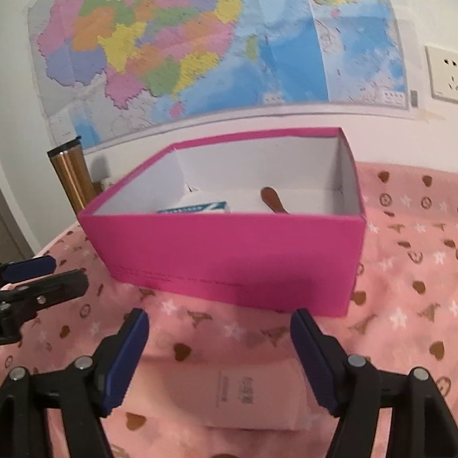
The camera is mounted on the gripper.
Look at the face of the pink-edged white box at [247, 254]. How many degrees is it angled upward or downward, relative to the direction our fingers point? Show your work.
Normal (right, down, forward): x=-0.34, y=0.58, z=-0.75
Fingers: x=-0.04, y=-0.17, z=0.98
Result: 29 deg downward
